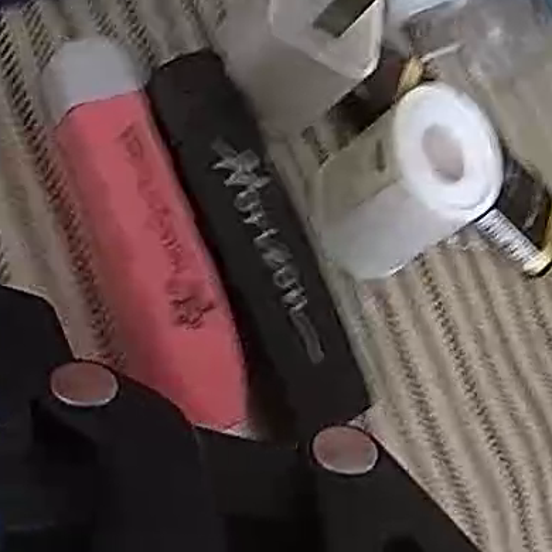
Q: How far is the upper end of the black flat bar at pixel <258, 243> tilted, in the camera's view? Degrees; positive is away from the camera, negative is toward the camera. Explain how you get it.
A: Ends: upper <177, 57>; lower <327, 432>
Axis, lower to upper (right, down, forward): [-0.39, -0.92, 0.04]
Result: 5
